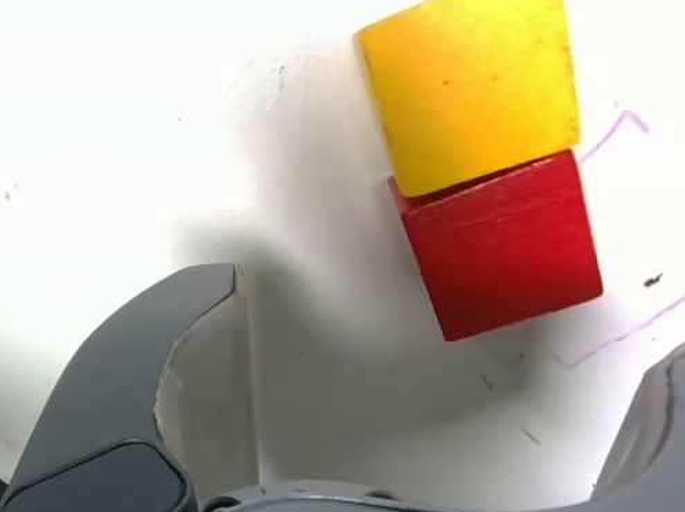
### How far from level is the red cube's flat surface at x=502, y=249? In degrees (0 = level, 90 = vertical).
2 degrees

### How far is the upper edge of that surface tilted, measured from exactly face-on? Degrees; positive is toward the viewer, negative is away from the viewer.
21

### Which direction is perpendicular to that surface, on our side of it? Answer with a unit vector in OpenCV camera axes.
x=0.00, y=0.36, z=-0.93

